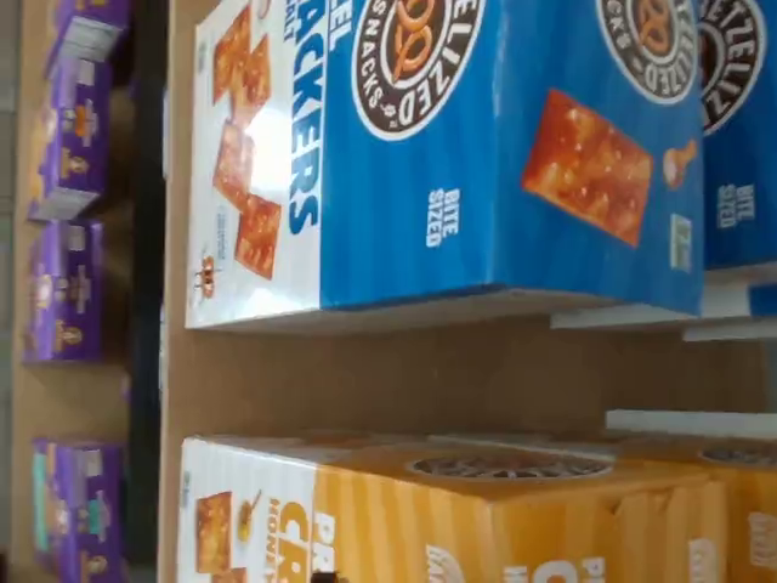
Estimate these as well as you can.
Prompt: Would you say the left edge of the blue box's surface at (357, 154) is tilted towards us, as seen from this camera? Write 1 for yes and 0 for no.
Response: 0

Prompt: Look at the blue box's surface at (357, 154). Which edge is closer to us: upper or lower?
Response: The lower edge

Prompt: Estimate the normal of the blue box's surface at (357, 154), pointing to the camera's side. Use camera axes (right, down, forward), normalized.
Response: x=-0.82, y=-0.11, z=-0.55

